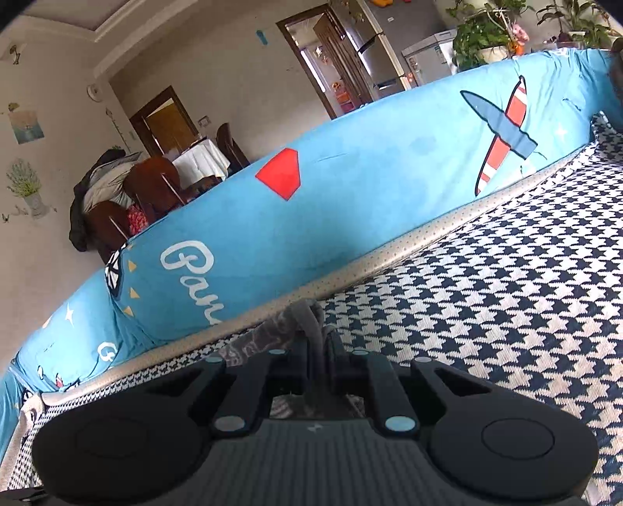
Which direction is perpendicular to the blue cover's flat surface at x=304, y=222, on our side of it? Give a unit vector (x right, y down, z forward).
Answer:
x=-0.11, y=0.16, z=-0.98
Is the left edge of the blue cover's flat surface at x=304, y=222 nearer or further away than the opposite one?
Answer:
Further away
